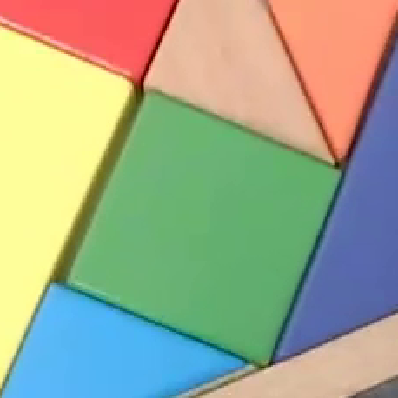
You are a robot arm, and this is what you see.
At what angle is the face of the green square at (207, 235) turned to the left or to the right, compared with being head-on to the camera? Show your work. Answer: Normal (right, down, forward): (0.01, -0.26, -0.97)
Result: to the right by 1°
